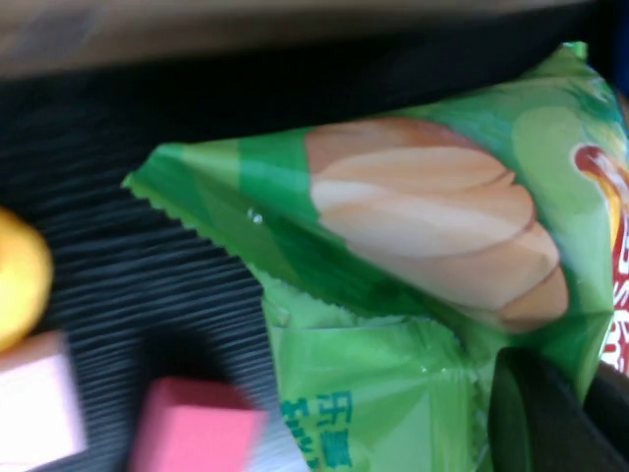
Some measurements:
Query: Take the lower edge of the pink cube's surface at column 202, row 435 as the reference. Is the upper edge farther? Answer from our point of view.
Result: No.
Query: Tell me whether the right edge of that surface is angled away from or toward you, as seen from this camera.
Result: Away.
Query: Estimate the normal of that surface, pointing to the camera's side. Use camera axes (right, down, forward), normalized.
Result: [0.39, 0.20, -0.90]
